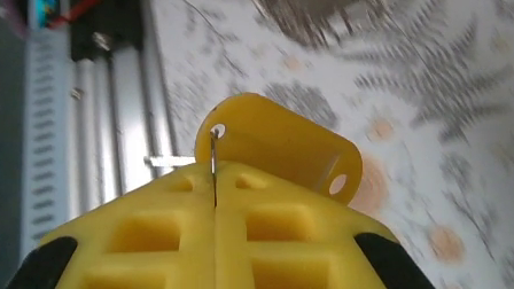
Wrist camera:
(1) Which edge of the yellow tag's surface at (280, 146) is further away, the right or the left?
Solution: the right edge
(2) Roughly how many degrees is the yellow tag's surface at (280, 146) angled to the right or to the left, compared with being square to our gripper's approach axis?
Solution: to the right by 22°
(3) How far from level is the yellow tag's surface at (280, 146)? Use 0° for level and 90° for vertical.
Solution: 60°
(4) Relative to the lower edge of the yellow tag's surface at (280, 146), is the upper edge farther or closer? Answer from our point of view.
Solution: closer
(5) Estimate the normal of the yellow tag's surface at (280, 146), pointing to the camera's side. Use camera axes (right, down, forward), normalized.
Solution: (0.47, 0.47, -0.75)
